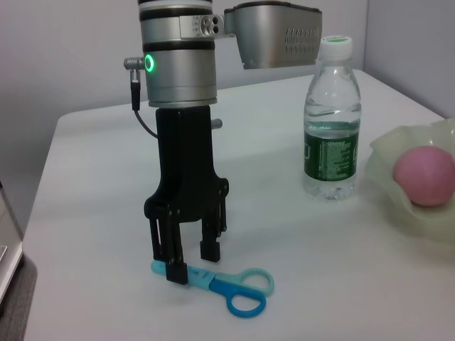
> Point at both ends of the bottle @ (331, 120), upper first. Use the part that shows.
(337, 35) and (326, 200)
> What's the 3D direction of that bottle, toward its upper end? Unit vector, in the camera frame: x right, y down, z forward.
(-0.02, -0.94, -0.33)
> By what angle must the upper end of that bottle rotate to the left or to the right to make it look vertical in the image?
turn it left by 4°
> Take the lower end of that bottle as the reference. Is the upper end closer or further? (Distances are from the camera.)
closer
